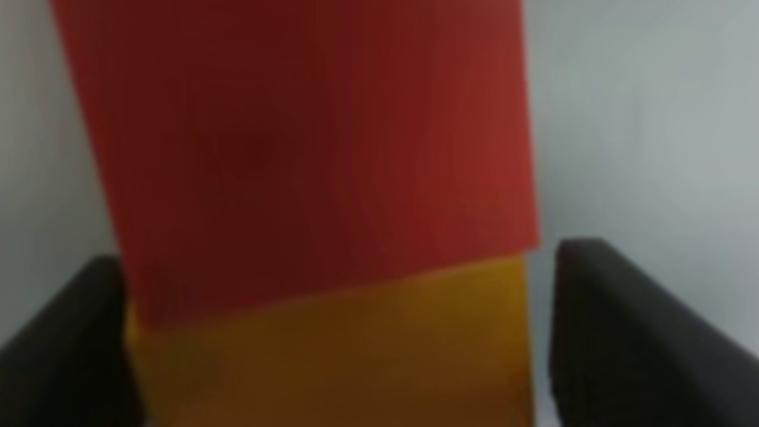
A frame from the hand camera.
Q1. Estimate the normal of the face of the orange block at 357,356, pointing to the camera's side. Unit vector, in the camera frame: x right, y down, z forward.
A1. (0.18, 0.56, -0.81)

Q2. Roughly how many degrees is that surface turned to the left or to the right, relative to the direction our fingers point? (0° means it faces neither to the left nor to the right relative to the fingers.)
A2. to the right by 6 deg

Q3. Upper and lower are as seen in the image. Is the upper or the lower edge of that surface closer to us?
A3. the upper edge

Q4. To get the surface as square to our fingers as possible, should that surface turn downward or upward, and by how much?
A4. turn it upward by 3 deg

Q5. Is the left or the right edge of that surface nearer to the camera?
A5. the left edge

